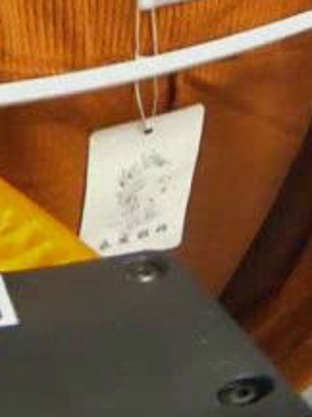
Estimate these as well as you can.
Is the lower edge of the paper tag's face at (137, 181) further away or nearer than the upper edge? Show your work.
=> Normal (right, down, forward): x=0.54, y=0.50, z=-0.68
Result: further away
